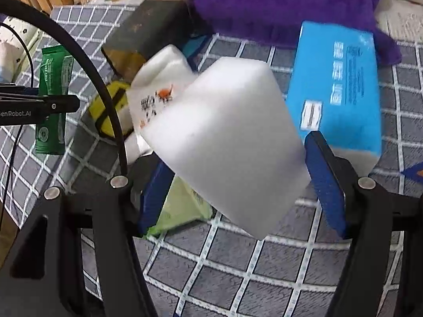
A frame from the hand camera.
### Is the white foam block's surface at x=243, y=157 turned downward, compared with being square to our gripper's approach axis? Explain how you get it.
Normal (right, down, forward): (0.44, 0.39, -0.81)
Fingers: (0.11, -0.57, 0.81)
Result: No.

